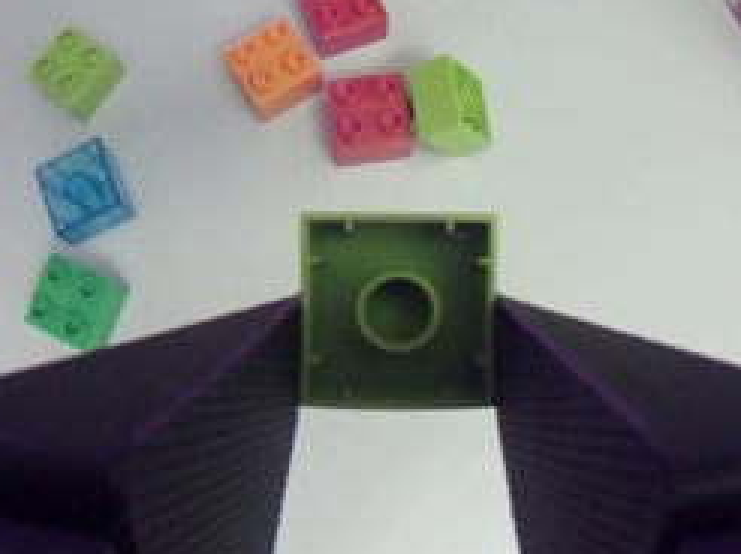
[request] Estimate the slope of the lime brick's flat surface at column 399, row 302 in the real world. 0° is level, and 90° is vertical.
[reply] 12°
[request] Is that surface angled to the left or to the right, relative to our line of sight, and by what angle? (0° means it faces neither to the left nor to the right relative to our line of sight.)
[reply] 1° left
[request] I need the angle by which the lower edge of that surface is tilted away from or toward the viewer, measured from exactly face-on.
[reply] 4° away
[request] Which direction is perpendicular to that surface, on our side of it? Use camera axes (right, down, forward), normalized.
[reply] x=-0.05, y=0.03, z=-1.00
